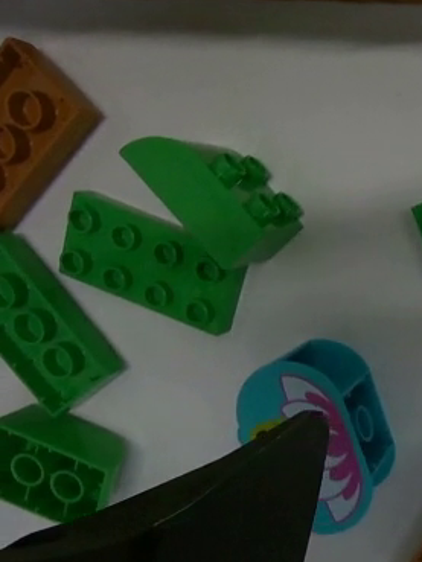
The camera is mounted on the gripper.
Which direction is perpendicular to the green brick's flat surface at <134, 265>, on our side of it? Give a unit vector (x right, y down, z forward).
[-0.53, 0.16, -0.83]
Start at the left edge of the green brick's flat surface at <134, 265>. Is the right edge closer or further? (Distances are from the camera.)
Closer
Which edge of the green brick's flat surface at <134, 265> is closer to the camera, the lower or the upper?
Upper
